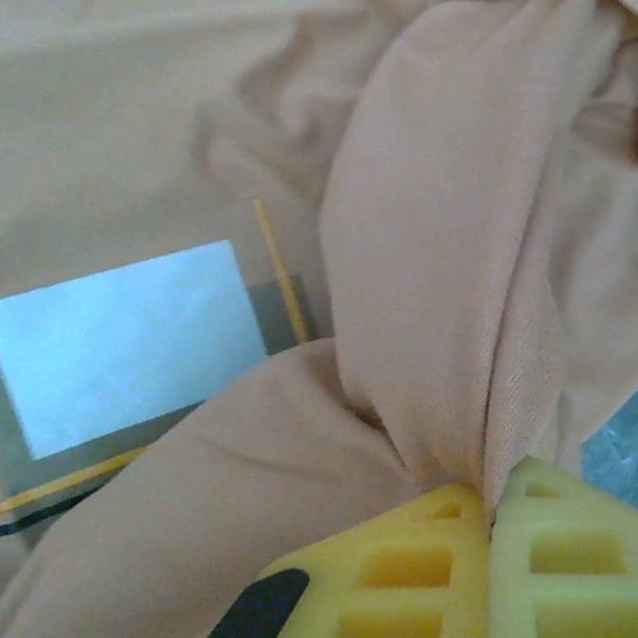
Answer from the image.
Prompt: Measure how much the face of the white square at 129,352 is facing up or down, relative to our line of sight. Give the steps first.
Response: Normal (right, down, forward): [0.14, 0.09, -0.99]
Result: 8 degrees down

